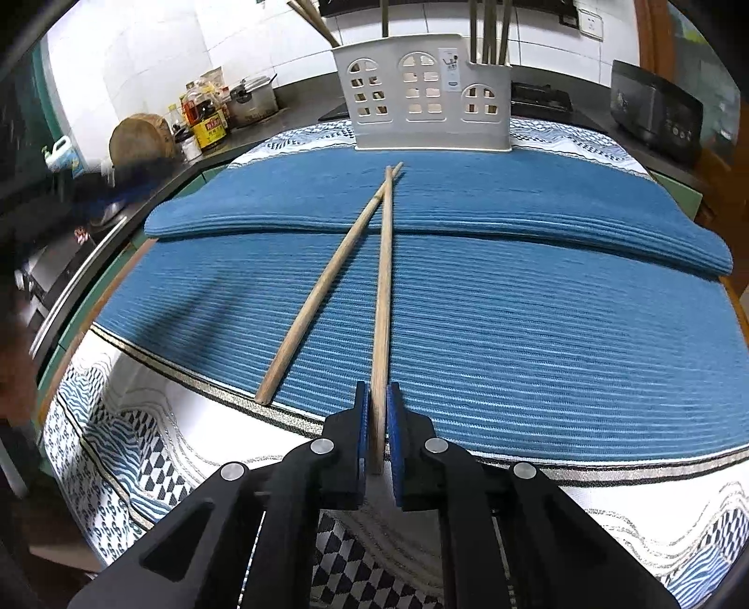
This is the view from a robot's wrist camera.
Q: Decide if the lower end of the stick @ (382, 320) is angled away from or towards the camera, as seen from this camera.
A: Towards.
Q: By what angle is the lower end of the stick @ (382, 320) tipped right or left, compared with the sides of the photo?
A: Left by 3 deg.
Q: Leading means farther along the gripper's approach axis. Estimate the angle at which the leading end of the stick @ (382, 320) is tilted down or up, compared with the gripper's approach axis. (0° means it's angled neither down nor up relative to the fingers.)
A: Up by 40 deg.
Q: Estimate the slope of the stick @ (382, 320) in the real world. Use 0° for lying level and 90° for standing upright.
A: 2 deg.
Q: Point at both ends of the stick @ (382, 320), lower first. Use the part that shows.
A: (374, 473) and (389, 166)
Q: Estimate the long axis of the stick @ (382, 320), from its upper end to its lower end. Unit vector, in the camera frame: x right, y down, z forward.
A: x=-0.06, y=0.78, z=-0.62
